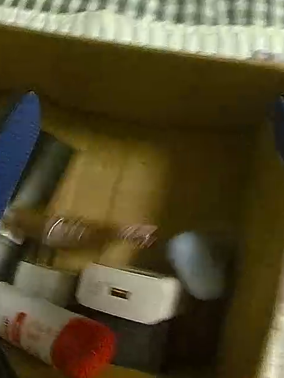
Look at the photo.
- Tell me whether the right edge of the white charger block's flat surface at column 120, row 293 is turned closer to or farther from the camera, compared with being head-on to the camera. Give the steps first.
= Normal (right, down, forward): x=-0.35, y=-0.18, z=-0.92
Result: closer
